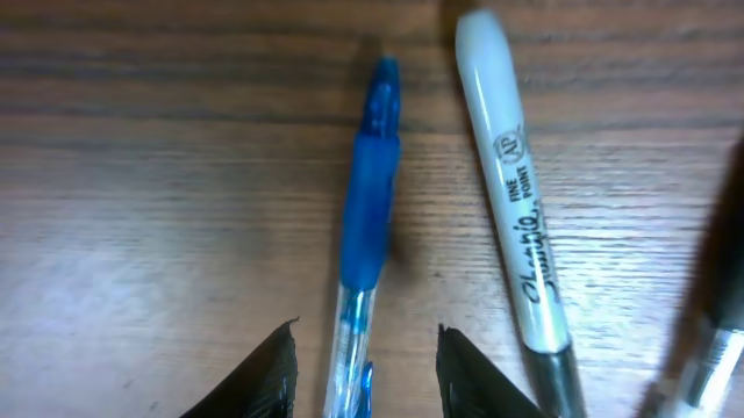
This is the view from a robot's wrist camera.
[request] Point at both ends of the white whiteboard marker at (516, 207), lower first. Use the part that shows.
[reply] (564, 417) and (470, 13)
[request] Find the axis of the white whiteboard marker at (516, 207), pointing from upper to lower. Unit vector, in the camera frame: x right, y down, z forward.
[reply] (0.32, 0.89, 0.31)
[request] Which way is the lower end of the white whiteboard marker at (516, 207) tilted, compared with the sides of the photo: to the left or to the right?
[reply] Right.
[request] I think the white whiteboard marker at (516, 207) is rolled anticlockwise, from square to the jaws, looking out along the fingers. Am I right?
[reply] Yes.
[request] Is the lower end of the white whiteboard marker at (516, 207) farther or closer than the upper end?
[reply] Farther.
